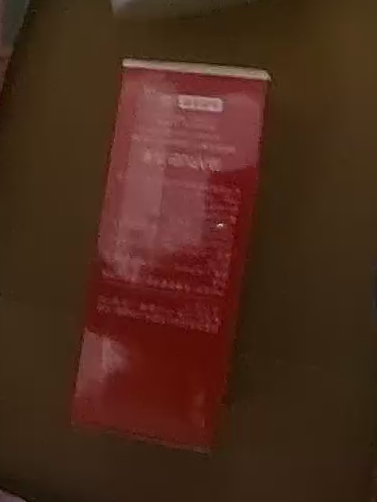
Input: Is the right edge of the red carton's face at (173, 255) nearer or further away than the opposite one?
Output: Nearer.
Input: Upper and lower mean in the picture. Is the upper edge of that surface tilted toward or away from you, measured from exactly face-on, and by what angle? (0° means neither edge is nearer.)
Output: 8 degrees toward me.
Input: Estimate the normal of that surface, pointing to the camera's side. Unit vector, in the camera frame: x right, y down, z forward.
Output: x=-0.15, y=0.13, z=-0.98
